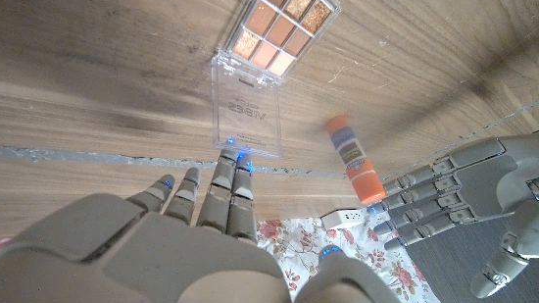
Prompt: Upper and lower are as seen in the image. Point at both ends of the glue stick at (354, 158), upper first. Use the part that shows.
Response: (333, 118) and (376, 201)

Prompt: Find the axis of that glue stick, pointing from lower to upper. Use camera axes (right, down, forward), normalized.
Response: x=-0.31, y=-0.83, z=0.46

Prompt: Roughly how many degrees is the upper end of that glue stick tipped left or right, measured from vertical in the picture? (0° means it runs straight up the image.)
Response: 27 degrees left

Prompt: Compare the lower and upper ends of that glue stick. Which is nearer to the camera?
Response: The lower end

